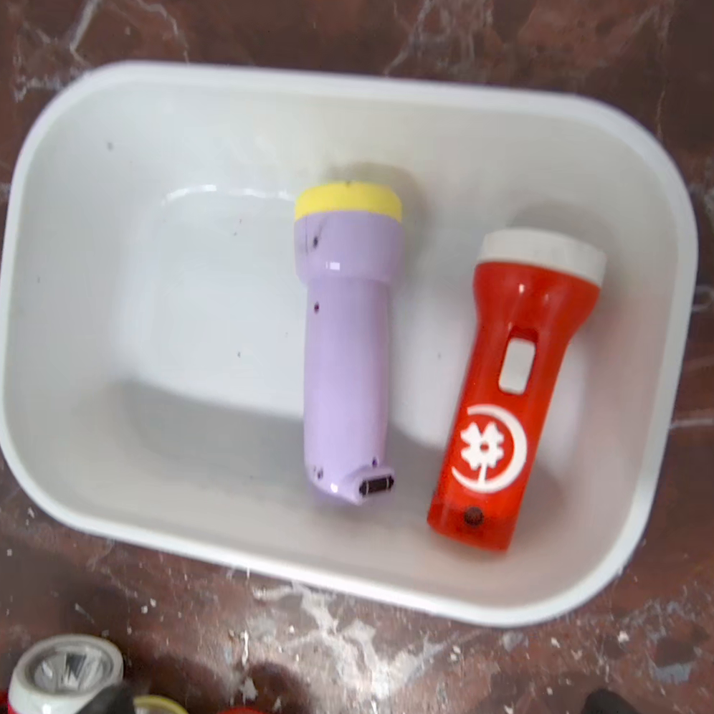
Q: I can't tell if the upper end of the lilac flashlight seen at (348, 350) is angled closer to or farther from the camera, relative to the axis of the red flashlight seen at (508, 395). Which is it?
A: Farther.
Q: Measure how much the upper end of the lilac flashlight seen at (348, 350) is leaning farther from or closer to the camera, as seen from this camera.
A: 6° farther.
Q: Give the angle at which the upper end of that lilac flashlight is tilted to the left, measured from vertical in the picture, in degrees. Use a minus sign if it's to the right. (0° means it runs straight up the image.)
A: -2
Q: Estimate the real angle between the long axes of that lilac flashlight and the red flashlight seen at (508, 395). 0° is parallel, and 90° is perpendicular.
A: 14°.
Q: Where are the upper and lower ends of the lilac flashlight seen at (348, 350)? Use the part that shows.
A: (352, 182) and (343, 503)
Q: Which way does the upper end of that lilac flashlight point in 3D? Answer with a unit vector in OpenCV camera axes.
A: (0.03, -1.00, 0.09)
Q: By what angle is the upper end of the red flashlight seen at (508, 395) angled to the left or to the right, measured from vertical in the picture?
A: 15° right.
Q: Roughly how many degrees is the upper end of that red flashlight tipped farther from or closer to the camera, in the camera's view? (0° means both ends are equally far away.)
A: 5° closer.
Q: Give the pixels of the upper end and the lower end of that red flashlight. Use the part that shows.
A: (552, 232) and (468, 544)
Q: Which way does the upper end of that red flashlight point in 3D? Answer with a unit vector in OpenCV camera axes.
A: (0.21, -0.97, -0.08)
